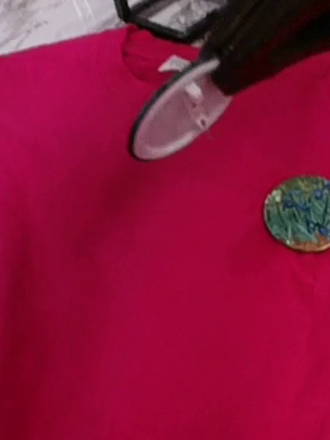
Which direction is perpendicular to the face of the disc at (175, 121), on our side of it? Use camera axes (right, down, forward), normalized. [0.48, 0.70, -0.53]
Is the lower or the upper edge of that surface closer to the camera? upper
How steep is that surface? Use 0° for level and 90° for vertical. 86 deg
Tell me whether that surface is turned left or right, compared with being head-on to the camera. right
